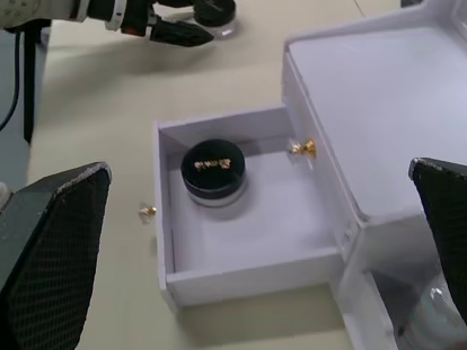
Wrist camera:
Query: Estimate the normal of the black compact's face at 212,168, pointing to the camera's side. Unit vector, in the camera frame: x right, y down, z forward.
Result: (-0.09, -0.48, -0.87)
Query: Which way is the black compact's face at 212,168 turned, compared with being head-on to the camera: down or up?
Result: Up
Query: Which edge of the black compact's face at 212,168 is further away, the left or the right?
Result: The left edge
